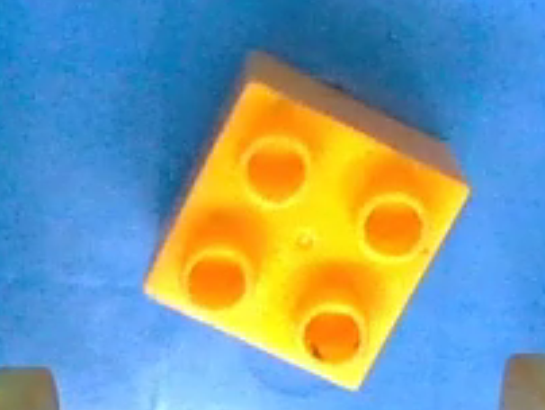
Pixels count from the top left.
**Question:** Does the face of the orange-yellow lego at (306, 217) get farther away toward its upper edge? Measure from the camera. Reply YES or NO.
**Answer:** NO

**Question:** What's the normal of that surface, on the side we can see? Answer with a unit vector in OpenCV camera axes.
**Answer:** [-0.01, 0.32, -0.95]

